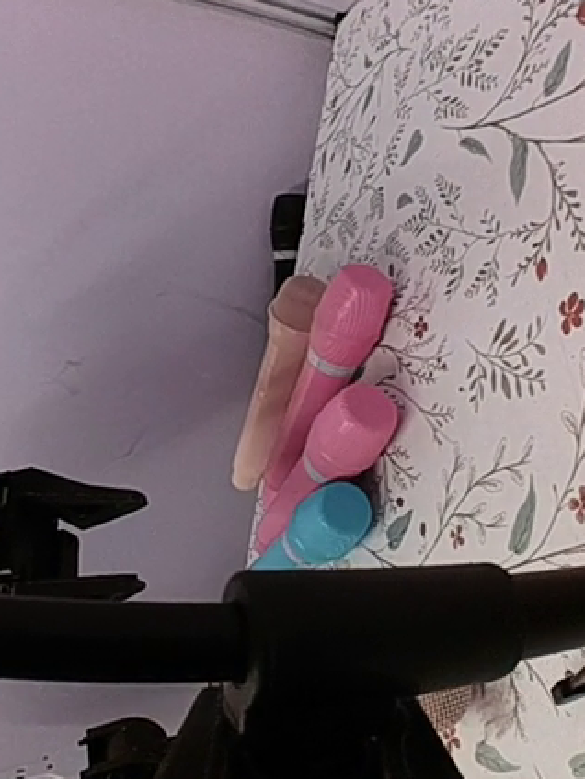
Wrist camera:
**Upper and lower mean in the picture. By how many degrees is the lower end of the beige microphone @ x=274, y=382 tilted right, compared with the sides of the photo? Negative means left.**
-16

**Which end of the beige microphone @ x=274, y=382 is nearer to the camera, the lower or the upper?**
The upper end.

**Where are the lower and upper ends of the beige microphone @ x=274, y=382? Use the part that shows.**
x=243, y=490 and x=305, y=275

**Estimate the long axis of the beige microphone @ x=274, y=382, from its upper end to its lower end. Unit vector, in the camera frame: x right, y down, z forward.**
[-0.23, 0.73, 0.64]

